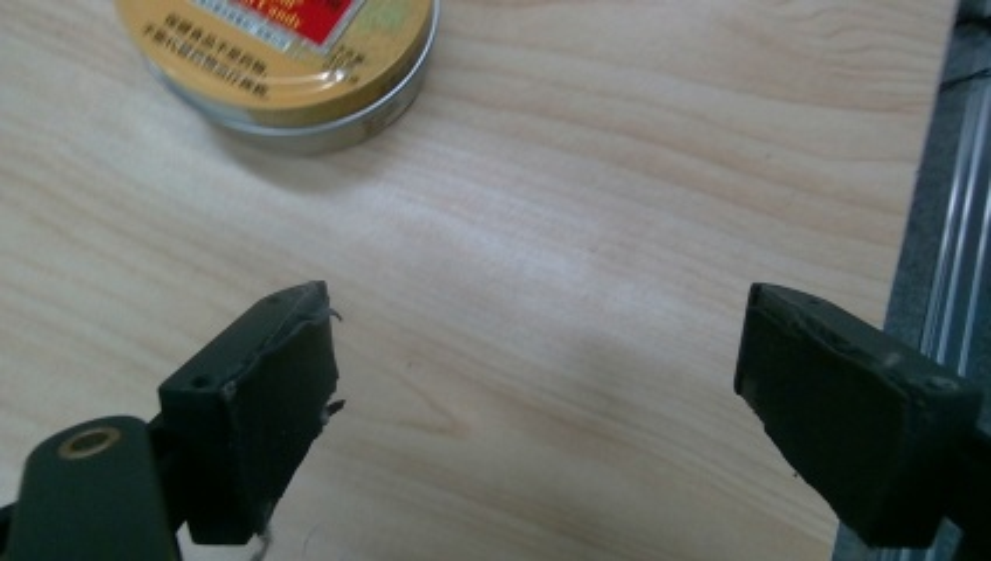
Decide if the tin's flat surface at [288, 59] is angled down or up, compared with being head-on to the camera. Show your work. Normal (right, down, forward): [0.11, -0.18, -0.98]
Result: Up
